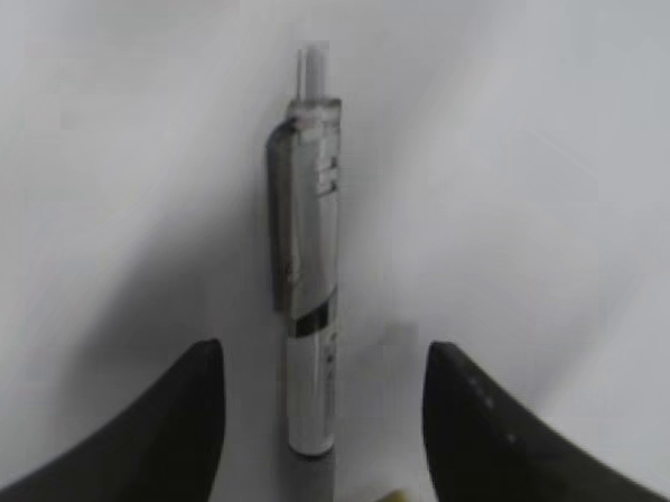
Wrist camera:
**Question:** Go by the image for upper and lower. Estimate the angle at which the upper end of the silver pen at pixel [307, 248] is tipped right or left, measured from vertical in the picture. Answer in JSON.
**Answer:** {"direction": "left", "degrees": 1}

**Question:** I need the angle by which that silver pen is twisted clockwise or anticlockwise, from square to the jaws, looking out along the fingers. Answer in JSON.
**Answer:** {"direction": "anticlockwise", "degrees": 1}

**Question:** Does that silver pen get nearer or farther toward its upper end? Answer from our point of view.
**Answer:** Nearer

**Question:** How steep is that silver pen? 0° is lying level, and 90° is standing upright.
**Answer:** 1°

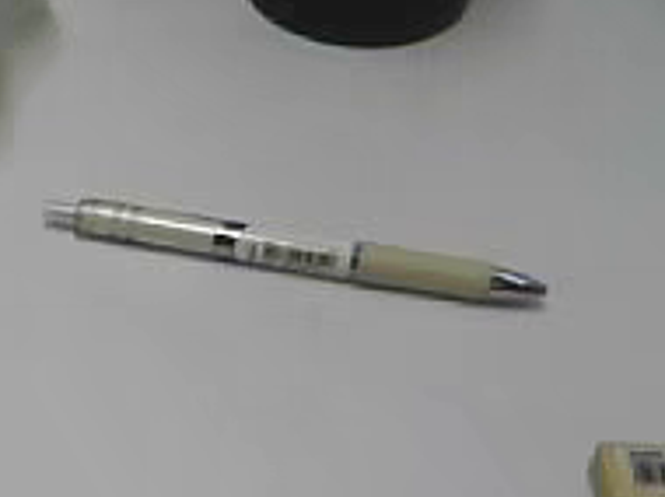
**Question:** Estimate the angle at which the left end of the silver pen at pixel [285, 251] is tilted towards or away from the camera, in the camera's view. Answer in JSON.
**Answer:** {"direction": "away", "degrees": 1}

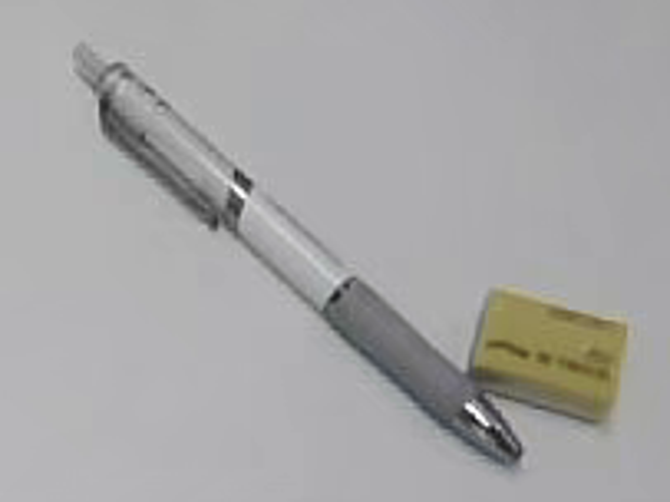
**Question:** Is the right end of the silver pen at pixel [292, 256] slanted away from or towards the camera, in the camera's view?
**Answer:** Towards

